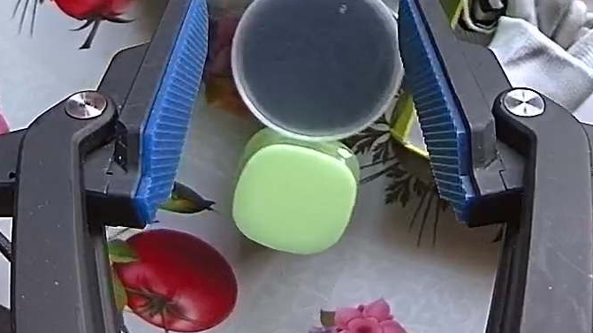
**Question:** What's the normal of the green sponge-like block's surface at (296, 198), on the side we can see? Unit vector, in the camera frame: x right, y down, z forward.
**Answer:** x=-0.01, y=0.20, z=-0.98

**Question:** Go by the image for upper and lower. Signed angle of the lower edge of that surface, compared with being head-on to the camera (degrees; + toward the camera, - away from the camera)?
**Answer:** -15

